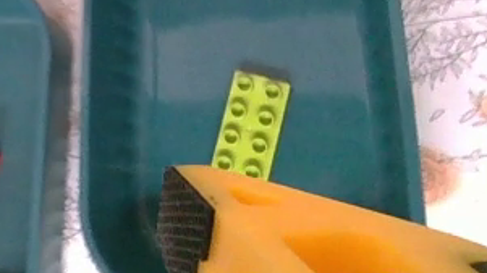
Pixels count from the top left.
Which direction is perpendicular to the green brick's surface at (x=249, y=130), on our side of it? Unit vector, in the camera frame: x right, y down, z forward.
x=-0.17, y=-0.01, z=-0.98
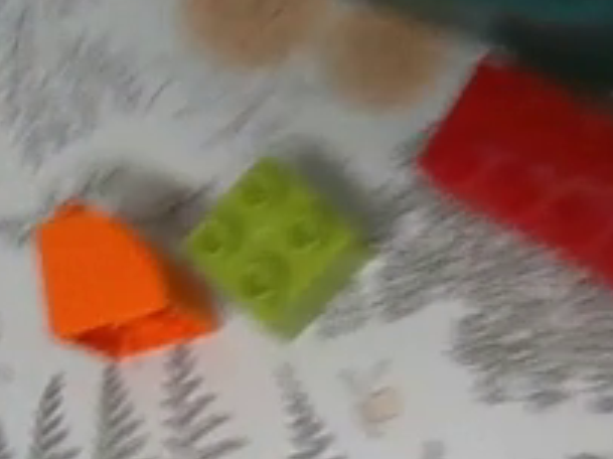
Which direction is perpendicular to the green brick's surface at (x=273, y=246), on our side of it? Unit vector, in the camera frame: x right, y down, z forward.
x=-0.27, y=-0.24, z=-0.93
